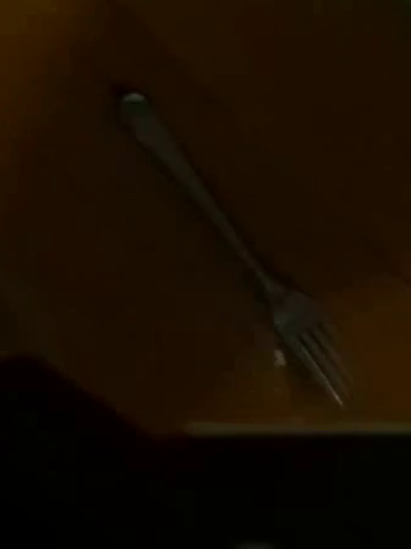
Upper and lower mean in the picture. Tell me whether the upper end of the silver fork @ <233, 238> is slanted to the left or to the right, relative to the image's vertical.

Left.

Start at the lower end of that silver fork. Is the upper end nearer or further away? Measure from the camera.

Nearer.

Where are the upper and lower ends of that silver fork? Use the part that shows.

<124, 94> and <354, 396>

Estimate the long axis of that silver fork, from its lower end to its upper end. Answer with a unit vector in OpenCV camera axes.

(-0.52, -0.67, -0.53)

